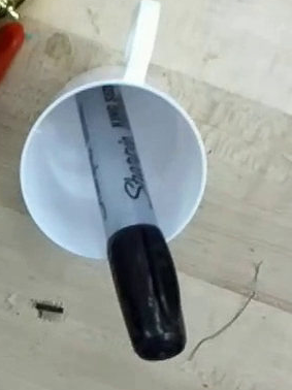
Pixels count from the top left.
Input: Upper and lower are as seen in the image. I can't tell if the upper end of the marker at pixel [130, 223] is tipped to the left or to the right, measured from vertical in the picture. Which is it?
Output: left
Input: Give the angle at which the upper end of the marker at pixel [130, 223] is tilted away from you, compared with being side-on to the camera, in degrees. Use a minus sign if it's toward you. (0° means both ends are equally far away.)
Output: 38
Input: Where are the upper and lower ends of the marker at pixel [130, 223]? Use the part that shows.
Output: [97, 86] and [163, 359]
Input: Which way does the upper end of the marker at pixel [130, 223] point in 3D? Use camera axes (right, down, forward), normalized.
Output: [-0.20, -0.76, 0.62]
